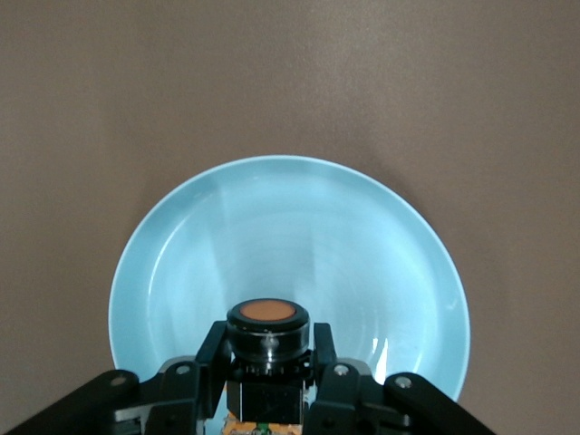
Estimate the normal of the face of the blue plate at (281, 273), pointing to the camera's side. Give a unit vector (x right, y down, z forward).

(-0.09, 0.12, -0.99)

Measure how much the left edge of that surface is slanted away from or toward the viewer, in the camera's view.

7° away from the viewer

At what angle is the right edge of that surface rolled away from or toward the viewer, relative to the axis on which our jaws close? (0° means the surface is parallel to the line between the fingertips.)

5° toward the viewer

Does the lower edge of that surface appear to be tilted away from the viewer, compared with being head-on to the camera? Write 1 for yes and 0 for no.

1

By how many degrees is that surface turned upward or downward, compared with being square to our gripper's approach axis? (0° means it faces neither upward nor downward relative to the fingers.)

3° downward

